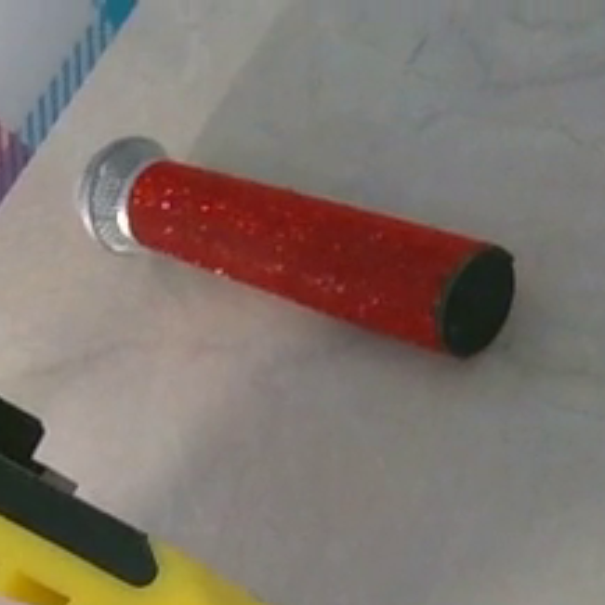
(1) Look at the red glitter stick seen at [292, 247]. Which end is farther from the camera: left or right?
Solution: left
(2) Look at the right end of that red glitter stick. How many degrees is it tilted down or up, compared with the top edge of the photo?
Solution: 17° down
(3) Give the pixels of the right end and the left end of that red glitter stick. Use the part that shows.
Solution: [508, 314] and [79, 181]
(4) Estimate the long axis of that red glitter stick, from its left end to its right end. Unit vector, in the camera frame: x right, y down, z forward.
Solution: x=0.69, y=0.25, z=-0.68
